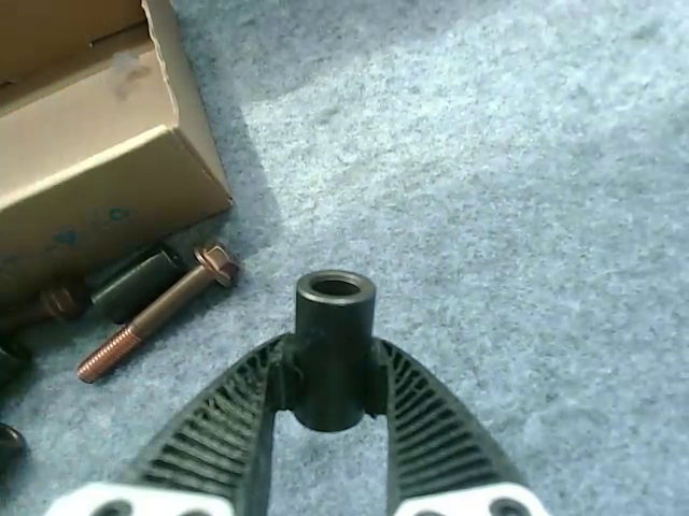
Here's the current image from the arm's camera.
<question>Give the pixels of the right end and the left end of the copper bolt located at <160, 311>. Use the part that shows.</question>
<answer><230, 251> and <81, 379></answer>
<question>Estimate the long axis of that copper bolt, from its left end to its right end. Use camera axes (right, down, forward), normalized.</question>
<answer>(0.76, -0.65, -0.02)</answer>
